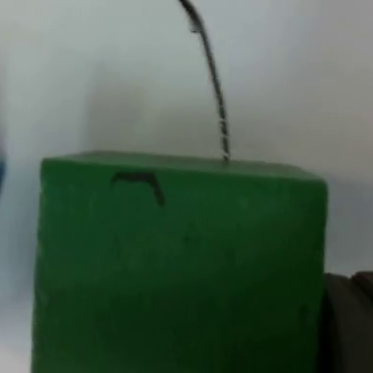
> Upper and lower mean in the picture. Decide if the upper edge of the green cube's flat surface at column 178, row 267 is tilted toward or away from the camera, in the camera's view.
Toward the camera.
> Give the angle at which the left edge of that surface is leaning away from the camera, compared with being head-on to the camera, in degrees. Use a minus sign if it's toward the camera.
2
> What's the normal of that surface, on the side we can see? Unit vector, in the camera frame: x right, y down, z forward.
x=-0.02, y=0.08, z=-1.00
